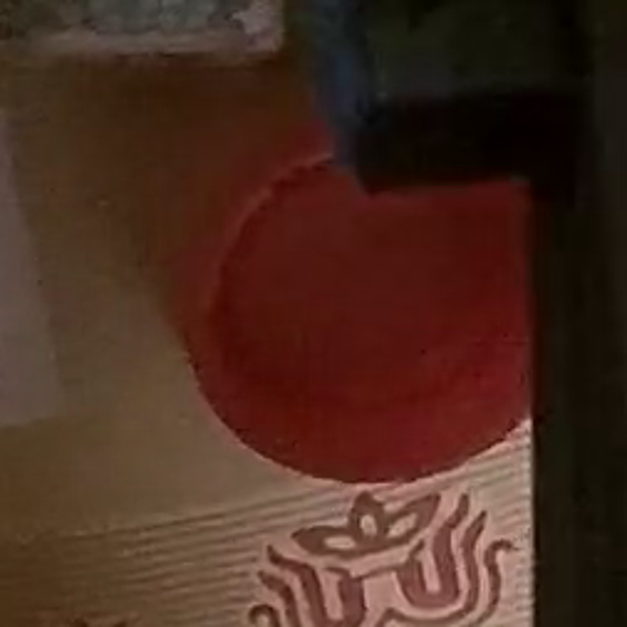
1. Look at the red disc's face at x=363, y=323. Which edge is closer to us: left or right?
Left
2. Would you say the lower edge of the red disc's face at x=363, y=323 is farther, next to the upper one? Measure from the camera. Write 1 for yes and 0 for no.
1
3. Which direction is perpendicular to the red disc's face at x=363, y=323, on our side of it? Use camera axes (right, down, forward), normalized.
[0.22, 0.31, -0.92]
